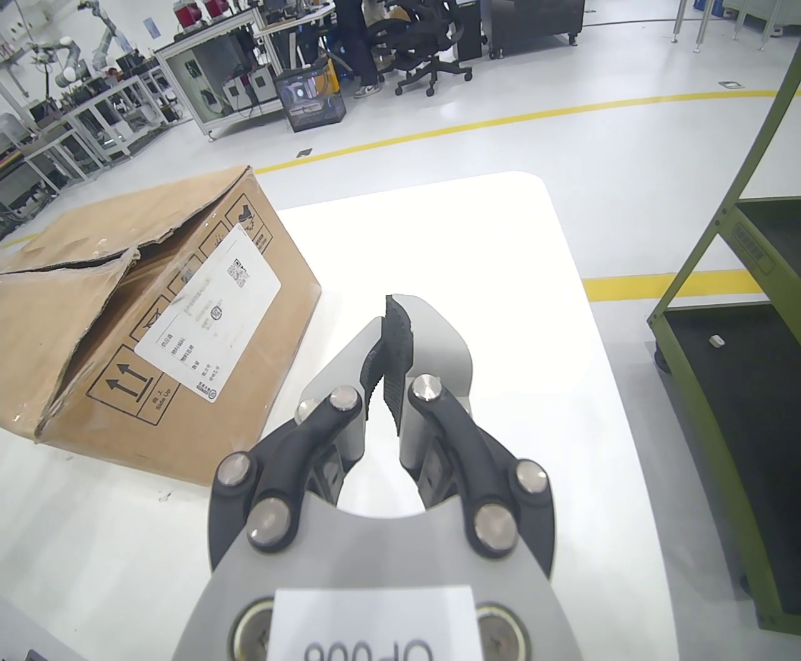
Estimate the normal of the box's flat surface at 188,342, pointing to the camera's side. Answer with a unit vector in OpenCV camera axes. (0.95, 0.06, -0.30)
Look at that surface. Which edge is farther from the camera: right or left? The right edge.
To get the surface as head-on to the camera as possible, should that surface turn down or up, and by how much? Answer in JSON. {"turn": "up", "degrees": 6}
